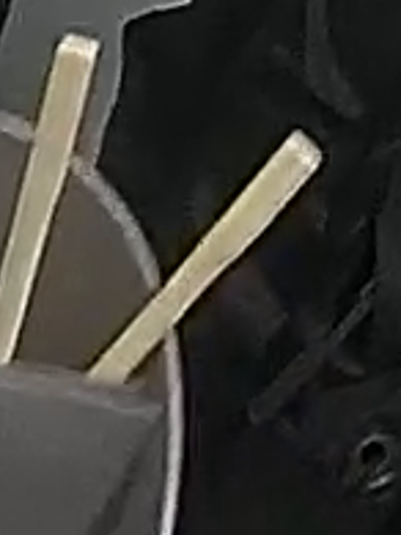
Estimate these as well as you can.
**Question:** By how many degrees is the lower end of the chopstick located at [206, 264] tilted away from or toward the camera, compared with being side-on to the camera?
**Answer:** Away from the camera by 21°.

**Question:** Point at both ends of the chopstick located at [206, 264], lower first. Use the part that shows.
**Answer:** [99, 383] and [311, 143]

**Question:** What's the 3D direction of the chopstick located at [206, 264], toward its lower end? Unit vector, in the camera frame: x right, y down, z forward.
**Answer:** x=-0.63, y=0.69, z=0.35

